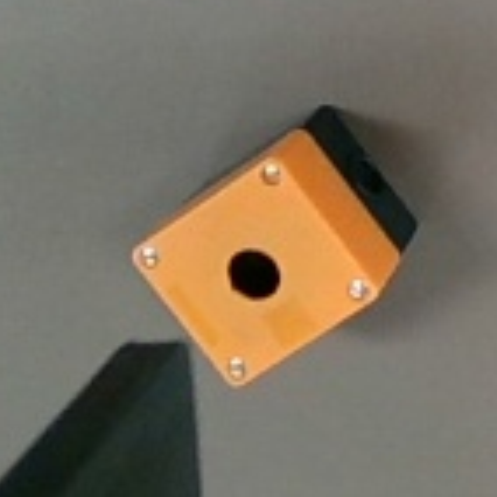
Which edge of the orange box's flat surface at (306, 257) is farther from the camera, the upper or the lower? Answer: The lower edge
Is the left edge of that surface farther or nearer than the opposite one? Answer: Farther
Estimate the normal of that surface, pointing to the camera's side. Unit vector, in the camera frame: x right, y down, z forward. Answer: x=-0.37, y=0.45, z=-0.81
